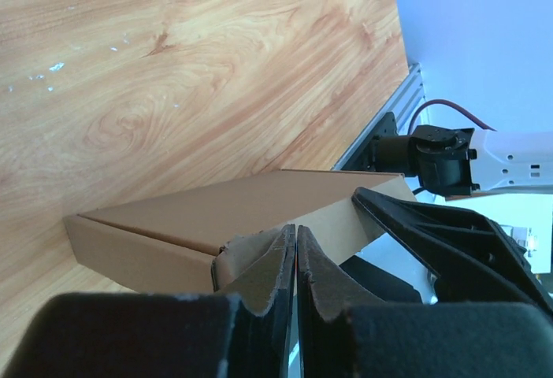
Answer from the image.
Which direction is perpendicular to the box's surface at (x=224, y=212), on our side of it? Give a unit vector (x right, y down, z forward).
x=-0.08, y=-0.98, z=-0.18
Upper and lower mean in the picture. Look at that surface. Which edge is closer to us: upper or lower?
The lower edge.
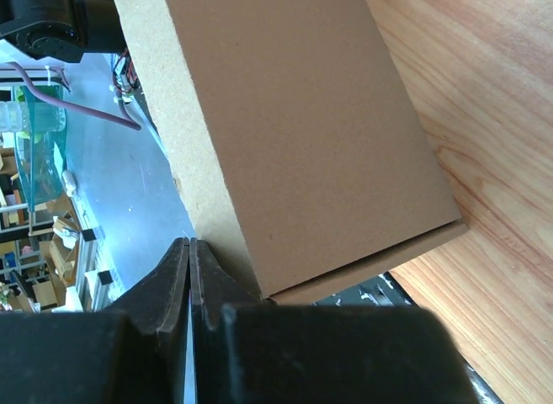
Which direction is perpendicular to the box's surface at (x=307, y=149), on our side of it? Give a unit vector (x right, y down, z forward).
x=0.60, y=-0.28, z=-0.75
